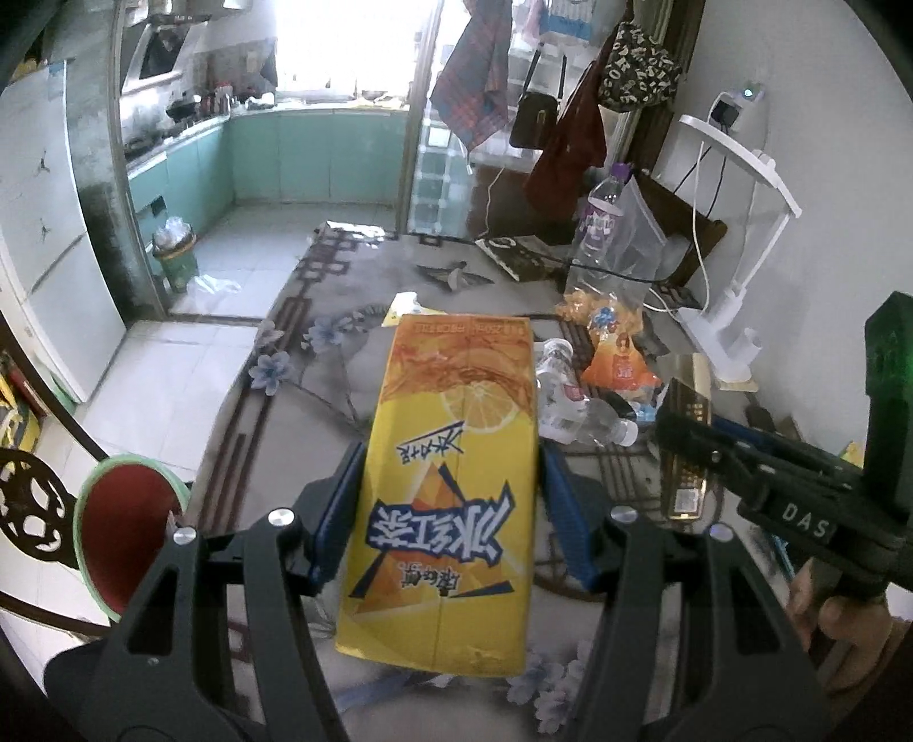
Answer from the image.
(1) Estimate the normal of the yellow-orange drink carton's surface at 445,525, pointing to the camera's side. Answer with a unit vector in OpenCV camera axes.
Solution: x=-0.03, y=-0.59, z=-0.80
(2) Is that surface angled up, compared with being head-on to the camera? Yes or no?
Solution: Yes.
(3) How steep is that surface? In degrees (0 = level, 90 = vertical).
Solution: 13 deg.
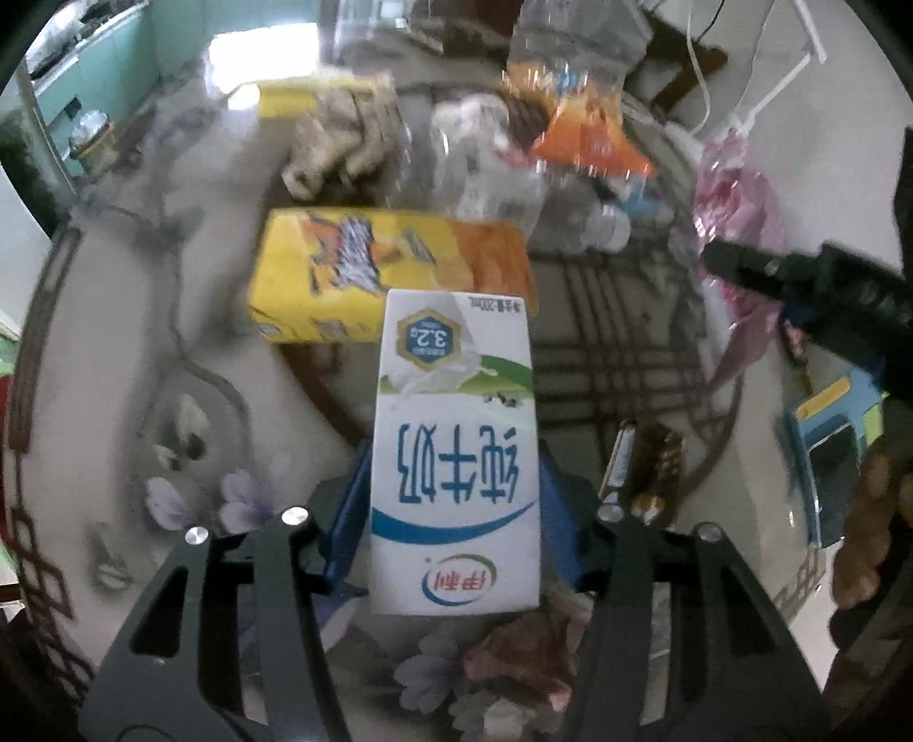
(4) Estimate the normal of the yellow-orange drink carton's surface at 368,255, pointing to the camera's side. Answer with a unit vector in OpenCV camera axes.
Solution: x=0.25, y=-0.30, z=-0.92
